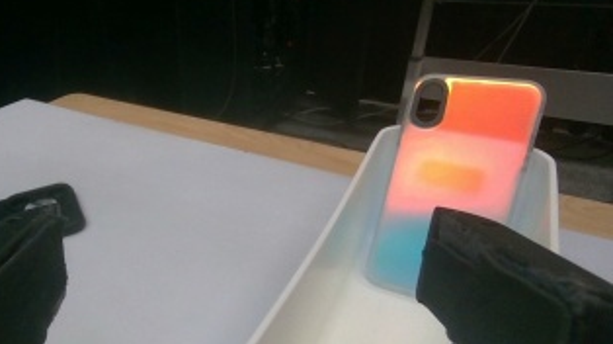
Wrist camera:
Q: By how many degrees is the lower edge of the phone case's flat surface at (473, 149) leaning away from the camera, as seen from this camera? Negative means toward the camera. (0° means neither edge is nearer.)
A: 4
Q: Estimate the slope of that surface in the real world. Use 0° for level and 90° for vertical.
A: 68°
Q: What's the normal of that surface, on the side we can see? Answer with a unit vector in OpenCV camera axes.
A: x=-0.16, y=0.11, z=-0.98
